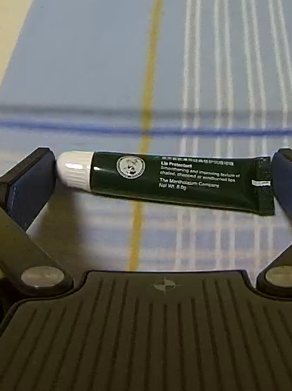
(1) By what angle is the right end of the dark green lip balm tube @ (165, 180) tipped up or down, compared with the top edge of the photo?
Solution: 6° down.
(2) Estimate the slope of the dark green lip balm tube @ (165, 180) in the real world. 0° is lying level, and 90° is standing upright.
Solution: 4°.
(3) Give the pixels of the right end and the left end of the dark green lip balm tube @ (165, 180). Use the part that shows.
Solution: (276, 189) and (56, 164)
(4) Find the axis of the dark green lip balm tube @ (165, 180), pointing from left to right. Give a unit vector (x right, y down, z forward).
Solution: [0.99, 0.12, -0.03]
